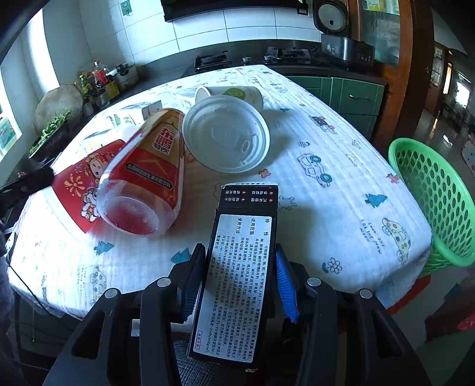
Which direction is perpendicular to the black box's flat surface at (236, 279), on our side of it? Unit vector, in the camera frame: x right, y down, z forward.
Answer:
x=-0.17, y=-0.59, z=-0.79
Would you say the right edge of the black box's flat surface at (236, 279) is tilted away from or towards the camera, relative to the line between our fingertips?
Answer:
Towards
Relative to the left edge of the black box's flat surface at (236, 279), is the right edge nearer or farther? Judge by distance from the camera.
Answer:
Nearer
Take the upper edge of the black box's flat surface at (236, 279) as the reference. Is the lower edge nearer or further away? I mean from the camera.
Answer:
Nearer
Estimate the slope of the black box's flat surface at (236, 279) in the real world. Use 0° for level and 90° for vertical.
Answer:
5 deg
